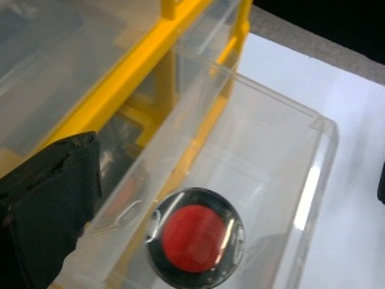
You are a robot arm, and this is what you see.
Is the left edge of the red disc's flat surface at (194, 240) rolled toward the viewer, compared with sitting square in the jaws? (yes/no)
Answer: yes
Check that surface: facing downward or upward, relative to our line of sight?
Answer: up
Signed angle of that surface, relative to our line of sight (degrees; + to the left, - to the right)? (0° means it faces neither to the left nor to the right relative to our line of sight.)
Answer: -7
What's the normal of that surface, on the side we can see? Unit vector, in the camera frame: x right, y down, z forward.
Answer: (0.11, -0.45, -0.89)
